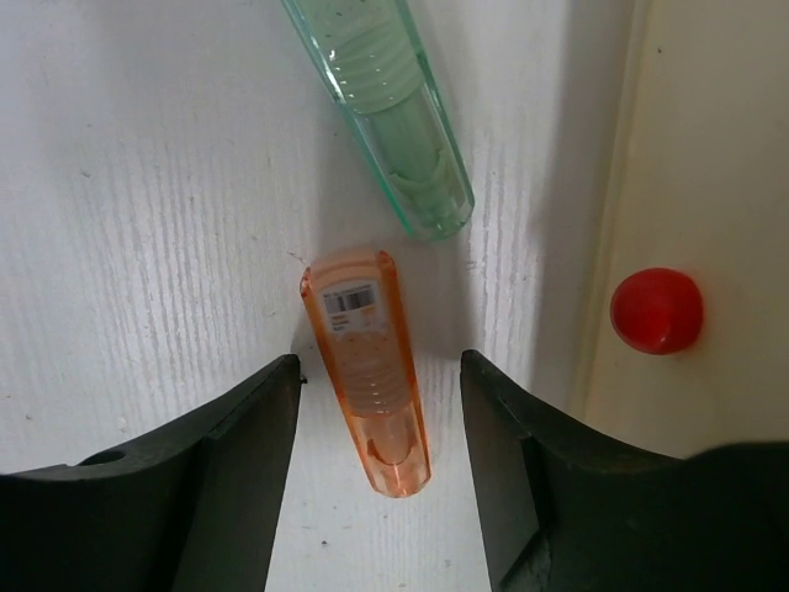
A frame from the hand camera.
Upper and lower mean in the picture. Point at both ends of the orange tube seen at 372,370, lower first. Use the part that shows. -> 402,498 and 344,250
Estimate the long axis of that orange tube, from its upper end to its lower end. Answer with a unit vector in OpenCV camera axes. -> [0.18, 0.90, 0.40]
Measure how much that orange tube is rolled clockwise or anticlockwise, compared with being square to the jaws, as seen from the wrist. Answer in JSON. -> {"direction": "anticlockwise", "degrees": 10}
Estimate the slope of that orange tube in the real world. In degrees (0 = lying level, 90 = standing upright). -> 2 degrees.
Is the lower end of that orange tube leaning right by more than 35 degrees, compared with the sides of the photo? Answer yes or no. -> No.
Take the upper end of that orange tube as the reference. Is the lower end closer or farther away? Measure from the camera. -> Farther away.
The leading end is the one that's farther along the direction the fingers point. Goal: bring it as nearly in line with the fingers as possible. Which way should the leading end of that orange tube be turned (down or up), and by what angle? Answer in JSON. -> {"turn": "down", "degrees": 64}
